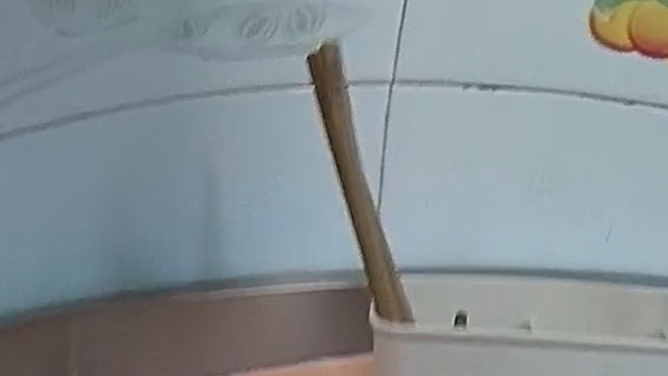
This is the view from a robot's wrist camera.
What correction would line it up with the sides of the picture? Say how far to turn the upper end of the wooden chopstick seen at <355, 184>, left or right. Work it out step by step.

Ends: upper <320, 43>; lower <397, 326>
Result: Turn it right by 15°.

